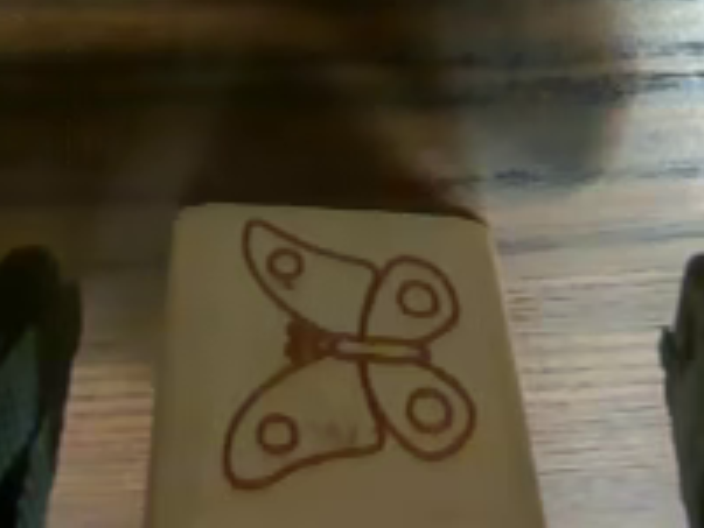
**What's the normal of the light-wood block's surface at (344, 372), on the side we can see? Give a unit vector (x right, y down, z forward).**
x=0.15, y=-0.65, z=-0.74

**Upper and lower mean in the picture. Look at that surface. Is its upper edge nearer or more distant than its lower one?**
More distant.

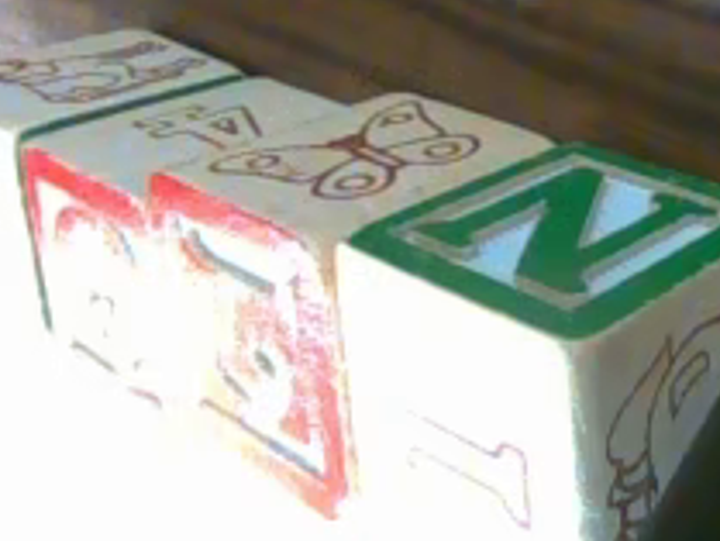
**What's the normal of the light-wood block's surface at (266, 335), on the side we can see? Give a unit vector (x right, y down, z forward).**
x=-0.77, y=0.35, z=-0.53

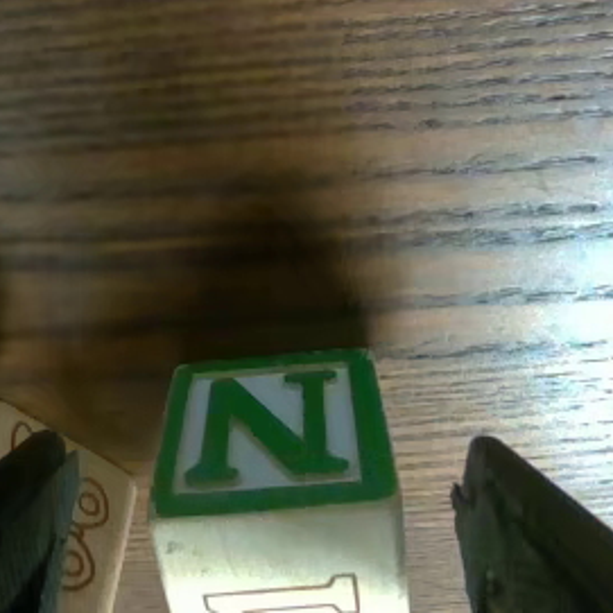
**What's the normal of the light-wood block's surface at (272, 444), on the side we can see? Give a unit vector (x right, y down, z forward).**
x=-0.08, y=-0.83, z=-0.56

